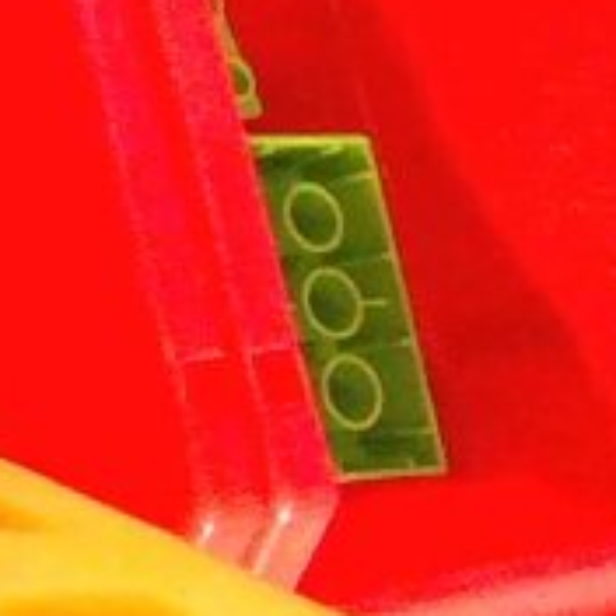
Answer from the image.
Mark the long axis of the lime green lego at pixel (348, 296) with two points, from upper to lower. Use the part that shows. (305, 127) and (393, 476)
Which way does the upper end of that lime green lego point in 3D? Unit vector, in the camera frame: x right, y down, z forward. [-0.19, -0.98, 0.07]
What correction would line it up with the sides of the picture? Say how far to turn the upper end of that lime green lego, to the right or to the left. turn it 14 degrees right
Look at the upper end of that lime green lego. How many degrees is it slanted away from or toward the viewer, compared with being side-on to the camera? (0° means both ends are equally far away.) 5 degrees away
